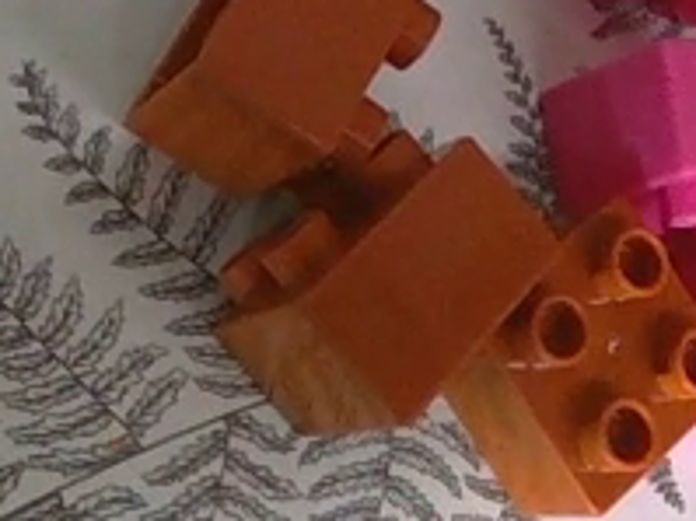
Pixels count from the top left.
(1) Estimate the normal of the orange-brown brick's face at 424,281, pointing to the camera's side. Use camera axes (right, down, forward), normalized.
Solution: [0.37, -0.14, -0.92]
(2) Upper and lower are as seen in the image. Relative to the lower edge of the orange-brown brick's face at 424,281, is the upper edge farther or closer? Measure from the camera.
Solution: Farther.
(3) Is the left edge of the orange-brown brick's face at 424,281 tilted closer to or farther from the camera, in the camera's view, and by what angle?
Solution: 25 degrees closer.
